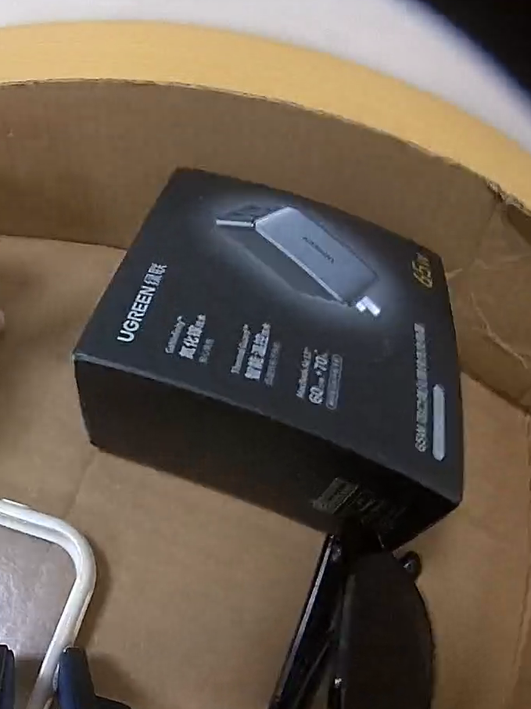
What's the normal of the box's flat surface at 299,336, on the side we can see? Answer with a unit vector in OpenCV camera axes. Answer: [0.22, -0.61, -0.76]
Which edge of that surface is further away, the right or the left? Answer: Right.
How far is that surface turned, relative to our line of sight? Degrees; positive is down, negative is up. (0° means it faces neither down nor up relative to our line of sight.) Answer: -42
